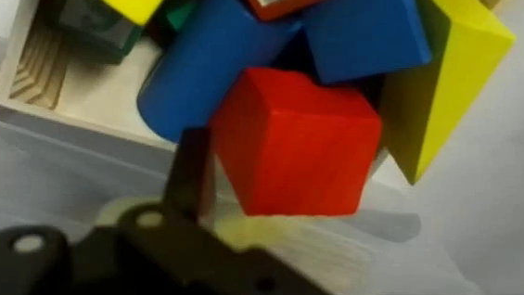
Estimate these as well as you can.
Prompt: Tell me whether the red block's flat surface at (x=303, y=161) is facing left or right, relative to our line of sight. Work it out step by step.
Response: Normal (right, down, forward): [0.36, 0.47, -0.81]
Result: Right

